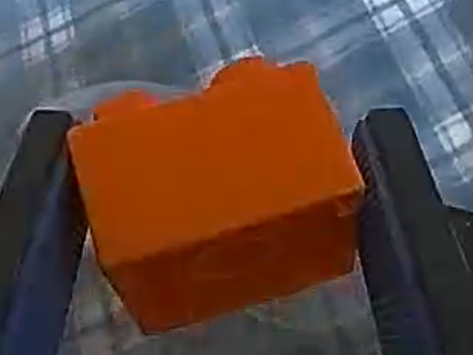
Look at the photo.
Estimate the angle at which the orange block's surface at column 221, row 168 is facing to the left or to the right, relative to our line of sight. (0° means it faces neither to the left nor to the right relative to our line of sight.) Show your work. Normal (right, down, forward): x=-0.11, y=-0.42, z=-0.90
Result: left by 7°
